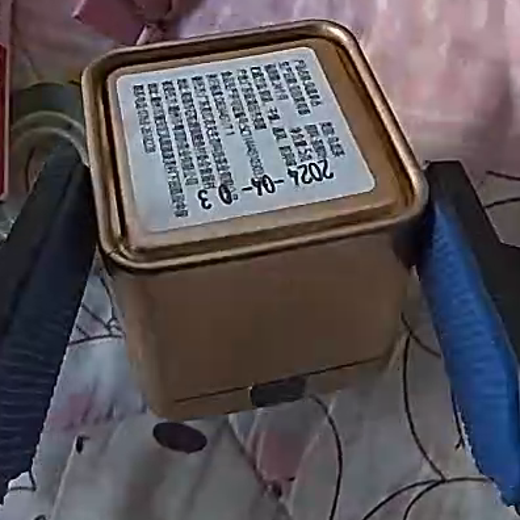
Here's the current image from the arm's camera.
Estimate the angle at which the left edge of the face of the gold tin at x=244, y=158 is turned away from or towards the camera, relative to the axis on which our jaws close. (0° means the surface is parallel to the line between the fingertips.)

2 degrees away

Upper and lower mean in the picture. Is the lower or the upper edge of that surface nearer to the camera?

Lower

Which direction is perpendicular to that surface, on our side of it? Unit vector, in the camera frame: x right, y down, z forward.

(-0.02, -0.57, -0.82)

